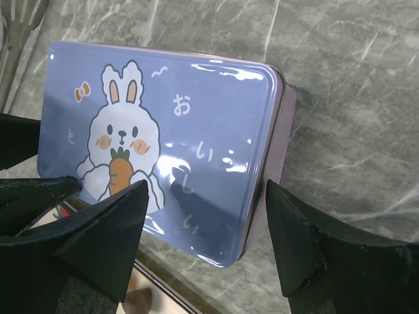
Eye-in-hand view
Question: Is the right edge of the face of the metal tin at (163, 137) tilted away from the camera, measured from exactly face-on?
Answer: Nope

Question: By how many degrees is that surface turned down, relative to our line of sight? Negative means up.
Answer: 1

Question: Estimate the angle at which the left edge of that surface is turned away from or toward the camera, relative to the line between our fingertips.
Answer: 26° away

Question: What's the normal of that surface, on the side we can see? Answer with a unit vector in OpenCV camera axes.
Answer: (-0.47, 0.08, -0.88)

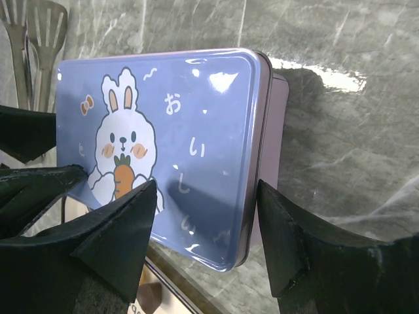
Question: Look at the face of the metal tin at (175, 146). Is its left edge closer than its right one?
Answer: Nope

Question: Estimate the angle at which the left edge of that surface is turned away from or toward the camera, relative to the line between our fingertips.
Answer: 34° away

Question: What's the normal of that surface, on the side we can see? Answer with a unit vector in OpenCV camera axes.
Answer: (-0.59, 0.12, -0.80)

